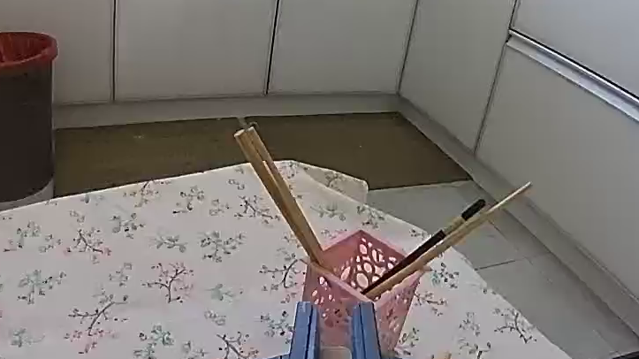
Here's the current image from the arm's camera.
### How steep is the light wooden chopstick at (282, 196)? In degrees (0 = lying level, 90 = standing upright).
56°

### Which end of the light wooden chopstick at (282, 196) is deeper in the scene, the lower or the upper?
Lower

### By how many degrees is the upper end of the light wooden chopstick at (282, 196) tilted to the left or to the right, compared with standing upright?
34° left

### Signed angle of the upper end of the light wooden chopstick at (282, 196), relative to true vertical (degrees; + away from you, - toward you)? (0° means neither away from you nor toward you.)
2

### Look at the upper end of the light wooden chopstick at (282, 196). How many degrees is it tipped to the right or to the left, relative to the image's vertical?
31° left

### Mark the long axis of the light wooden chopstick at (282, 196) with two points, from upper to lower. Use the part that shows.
(242, 128) and (323, 264)

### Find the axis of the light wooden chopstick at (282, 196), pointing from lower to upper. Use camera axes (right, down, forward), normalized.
x=-0.43, y=-0.79, z=-0.43

